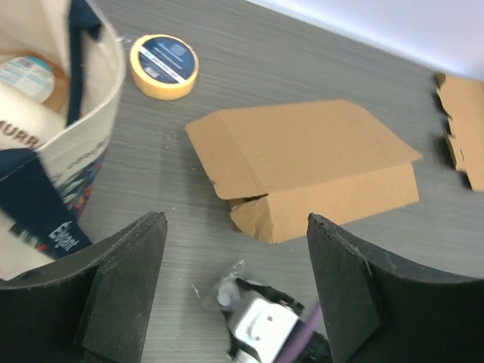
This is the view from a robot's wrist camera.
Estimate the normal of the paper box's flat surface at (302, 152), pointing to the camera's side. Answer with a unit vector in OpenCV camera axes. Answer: x=0.18, y=-0.68, z=-0.71
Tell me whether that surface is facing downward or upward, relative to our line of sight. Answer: up
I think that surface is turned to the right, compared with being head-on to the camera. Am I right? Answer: yep
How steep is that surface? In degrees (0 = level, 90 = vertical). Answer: 26°
